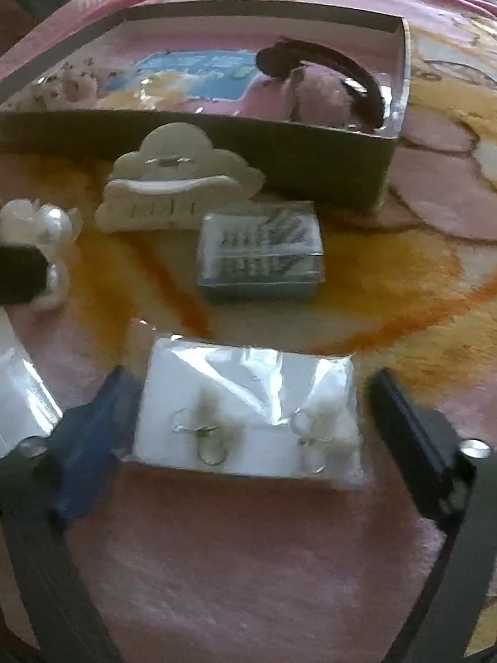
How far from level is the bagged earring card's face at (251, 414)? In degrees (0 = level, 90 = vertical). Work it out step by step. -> Normal (right, down, forward): [0.01, -0.48, -0.88]
Up: [-0.04, -0.44, -0.90]
Result: 4 degrees
